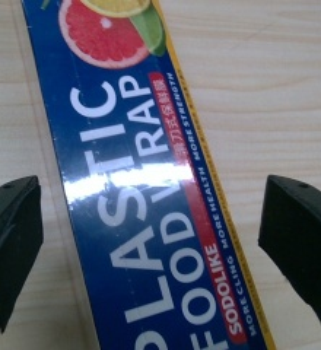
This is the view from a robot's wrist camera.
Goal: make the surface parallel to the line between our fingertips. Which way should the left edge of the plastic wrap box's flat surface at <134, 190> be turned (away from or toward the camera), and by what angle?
turn it away from the camera by 9°
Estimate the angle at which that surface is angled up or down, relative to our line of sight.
up by 12°
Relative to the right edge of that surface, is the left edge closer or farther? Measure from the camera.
closer
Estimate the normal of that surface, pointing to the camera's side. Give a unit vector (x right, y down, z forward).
x=0.27, y=-0.25, z=-0.93
